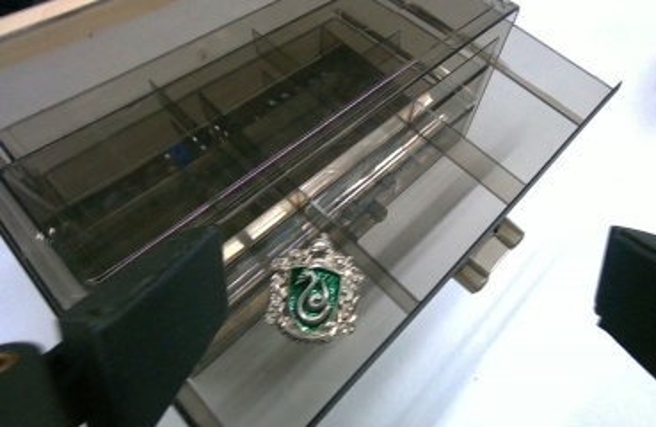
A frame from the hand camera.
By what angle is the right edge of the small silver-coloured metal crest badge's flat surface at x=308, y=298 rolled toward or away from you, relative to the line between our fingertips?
Toward by 1 degree
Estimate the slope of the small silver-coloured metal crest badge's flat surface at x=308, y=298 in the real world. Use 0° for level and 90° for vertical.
22 degrees
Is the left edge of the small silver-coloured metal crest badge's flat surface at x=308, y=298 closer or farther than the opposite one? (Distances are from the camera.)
Farther
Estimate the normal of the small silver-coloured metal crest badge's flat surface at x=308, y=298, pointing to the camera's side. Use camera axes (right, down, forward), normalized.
(-0.15, -0.12, -0.98)
